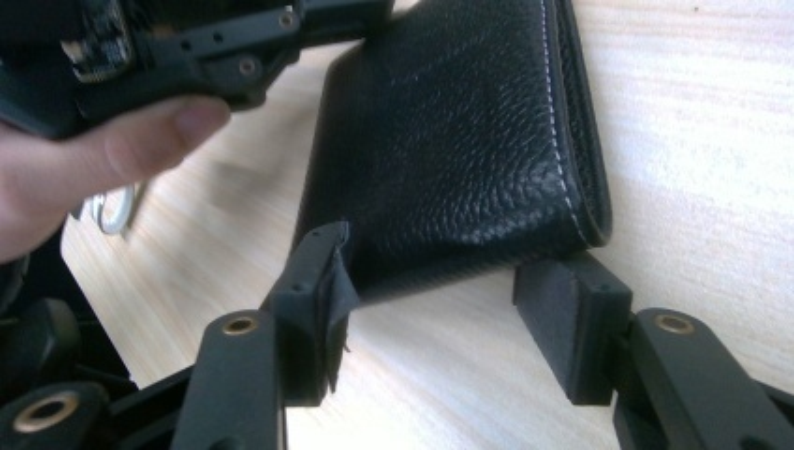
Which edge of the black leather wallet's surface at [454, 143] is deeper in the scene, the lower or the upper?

The upper edge.

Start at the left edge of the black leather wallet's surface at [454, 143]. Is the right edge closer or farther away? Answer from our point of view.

Closer.

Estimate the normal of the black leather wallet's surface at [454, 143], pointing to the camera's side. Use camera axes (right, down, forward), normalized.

x=-0.60, y=-0.32, z=-0.73

